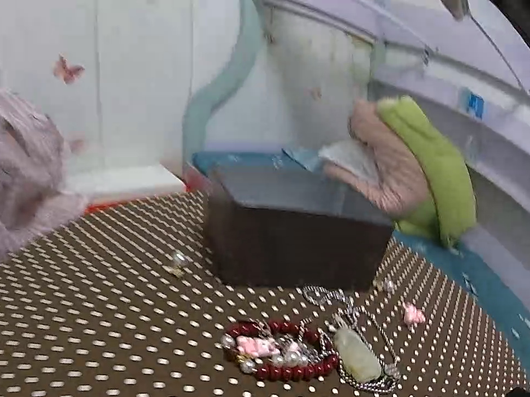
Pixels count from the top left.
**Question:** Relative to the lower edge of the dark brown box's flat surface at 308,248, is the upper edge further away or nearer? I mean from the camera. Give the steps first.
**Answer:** Normal (right, down, forward): (0.31, 0.37, -0.87)
Result: Nearer

